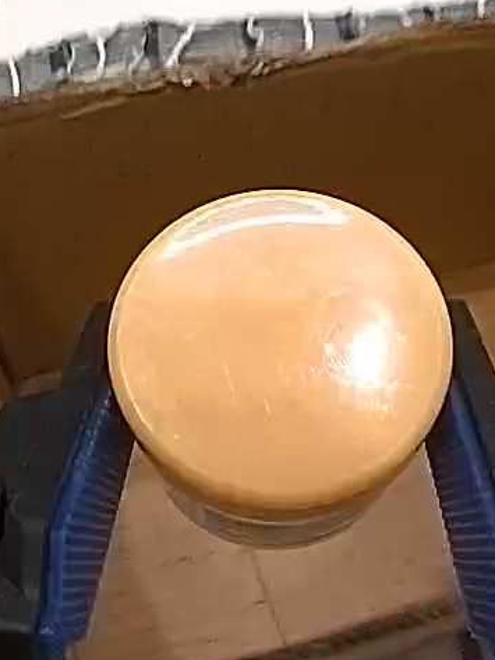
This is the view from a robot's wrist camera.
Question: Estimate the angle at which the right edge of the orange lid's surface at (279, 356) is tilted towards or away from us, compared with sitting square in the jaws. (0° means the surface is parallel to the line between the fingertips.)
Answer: 0 deg

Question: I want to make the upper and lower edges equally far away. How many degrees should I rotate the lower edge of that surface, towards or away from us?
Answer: turn it away from us by 21 deg

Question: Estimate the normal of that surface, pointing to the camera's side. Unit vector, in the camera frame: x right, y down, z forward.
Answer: [-0.02, -0.38, -0.93]

